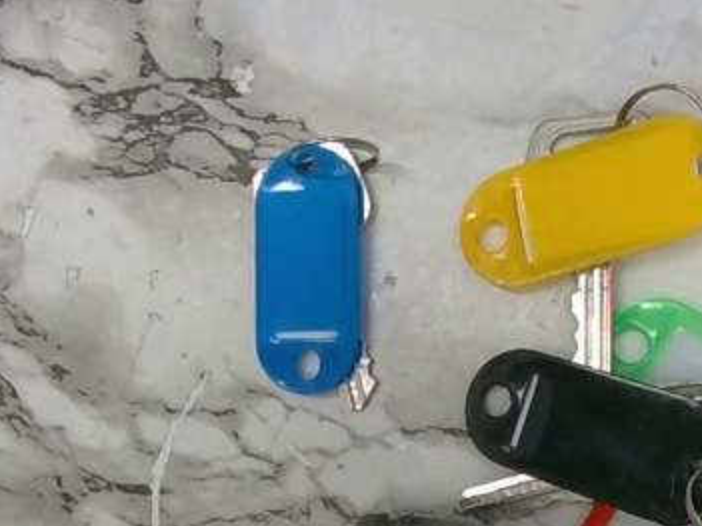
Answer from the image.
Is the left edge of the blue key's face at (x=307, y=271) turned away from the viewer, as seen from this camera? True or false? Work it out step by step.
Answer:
Normal (right, down, forward): (-0.37, -0.14, -0.92)
Result: True.
